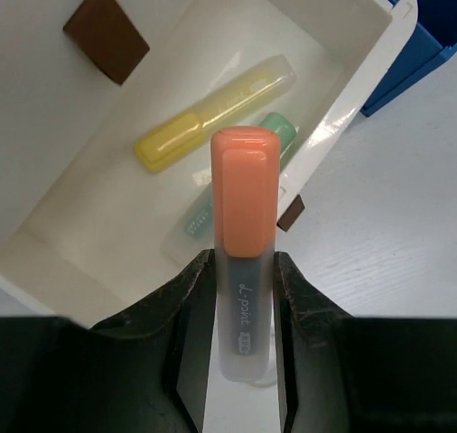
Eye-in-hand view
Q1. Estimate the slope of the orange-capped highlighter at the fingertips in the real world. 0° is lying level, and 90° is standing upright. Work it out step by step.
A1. Ends: upper (x=246, y=126); lower (x=242, y=382)
Axis, lower to upper (right, down, forward): (-0.01, -0.89, -0.45)
Up: (0.00, -0.01, -1.00)
Result: 28 degrees

